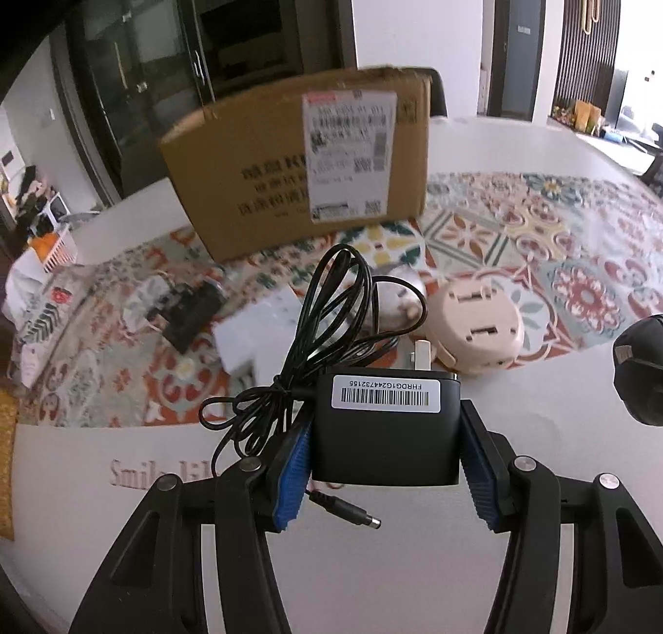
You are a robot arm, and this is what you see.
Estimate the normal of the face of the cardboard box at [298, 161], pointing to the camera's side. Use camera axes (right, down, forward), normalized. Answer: [0.11, 0.79, -0.60]
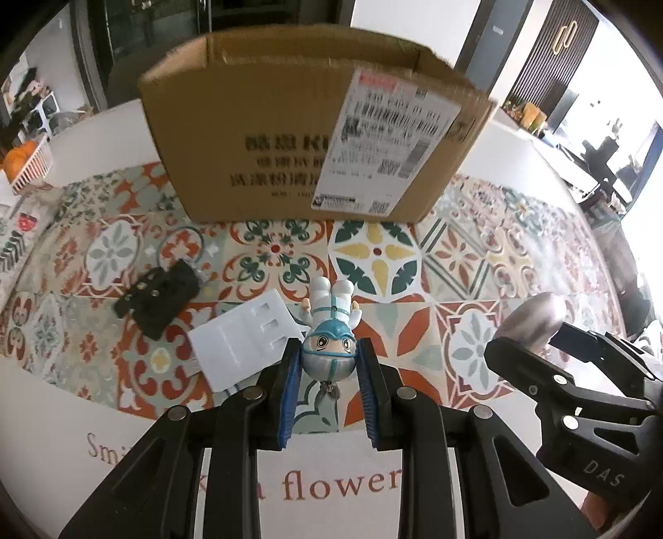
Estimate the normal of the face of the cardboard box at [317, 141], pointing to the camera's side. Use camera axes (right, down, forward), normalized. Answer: [0.08, 0.90, -0.43]
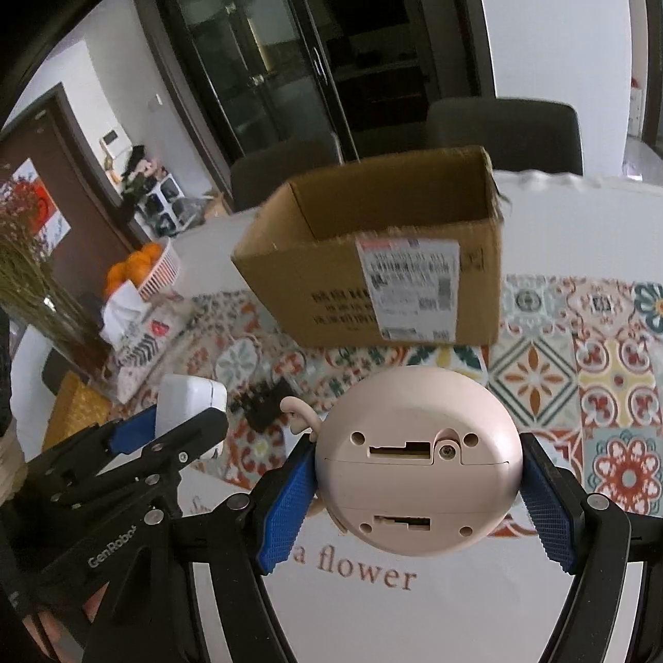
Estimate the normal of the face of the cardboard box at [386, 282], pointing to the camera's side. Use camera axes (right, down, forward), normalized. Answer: [-0.24, 0.82, -0.51]
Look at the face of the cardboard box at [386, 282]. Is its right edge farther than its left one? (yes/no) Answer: No.
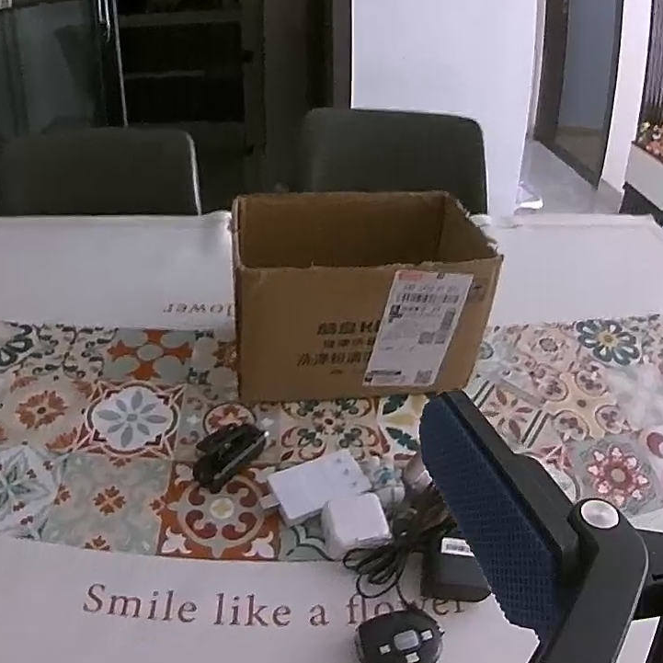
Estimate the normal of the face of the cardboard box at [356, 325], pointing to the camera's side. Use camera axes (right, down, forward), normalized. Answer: [0.14, 0.62, -0.77]
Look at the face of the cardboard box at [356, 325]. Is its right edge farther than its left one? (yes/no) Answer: Yes.
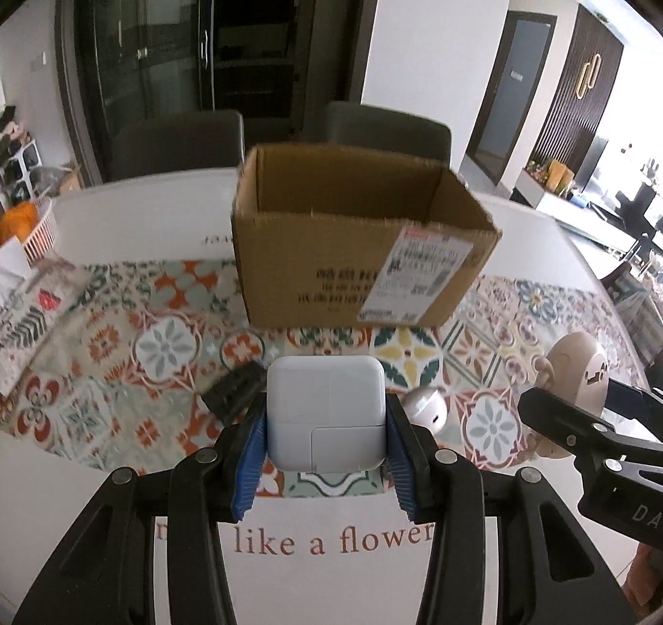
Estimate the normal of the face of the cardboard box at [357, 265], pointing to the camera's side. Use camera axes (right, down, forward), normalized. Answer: [0.08, 0.81, -0.58]
